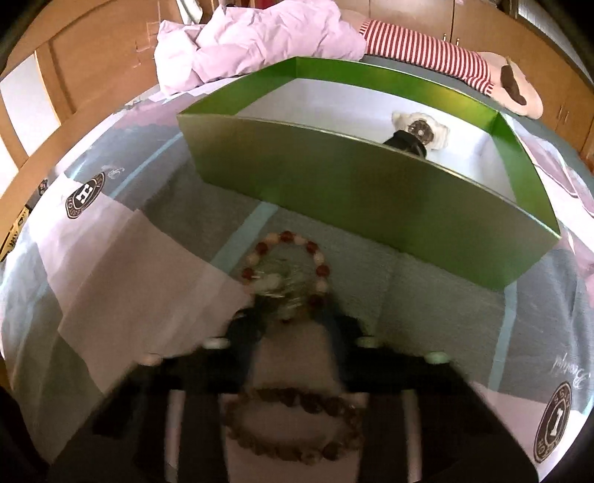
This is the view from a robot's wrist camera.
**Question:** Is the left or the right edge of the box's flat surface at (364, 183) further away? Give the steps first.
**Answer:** Normal (right, down, forward): [-0.46, 0.75, -0.47]
Result: Left

